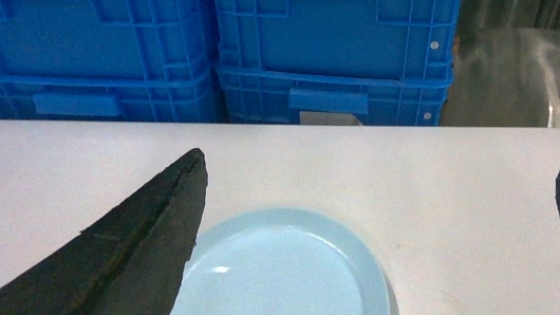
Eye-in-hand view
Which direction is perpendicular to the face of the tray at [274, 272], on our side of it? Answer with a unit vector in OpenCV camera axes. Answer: x=-0.07, y=-0.76, z=-0.65
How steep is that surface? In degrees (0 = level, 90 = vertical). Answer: 1°
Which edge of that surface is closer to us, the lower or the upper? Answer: lower
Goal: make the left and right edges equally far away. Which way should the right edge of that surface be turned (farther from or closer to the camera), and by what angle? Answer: turn it farther from the camera by 6°
